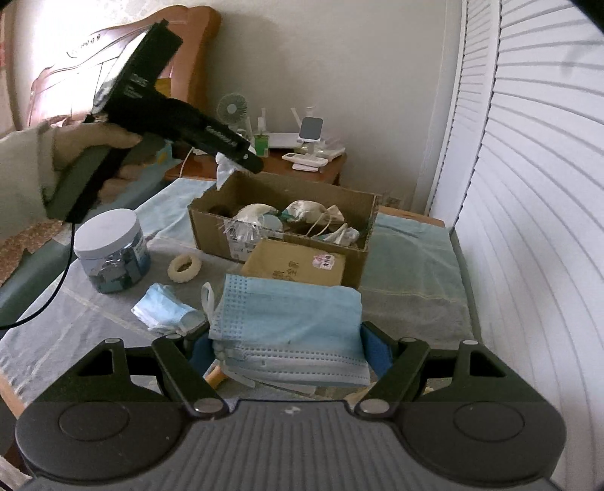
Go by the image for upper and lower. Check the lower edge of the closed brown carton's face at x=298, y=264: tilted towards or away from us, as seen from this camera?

towards

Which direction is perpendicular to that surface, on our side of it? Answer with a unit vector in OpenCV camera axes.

(0.06, -0.81, -0.58)

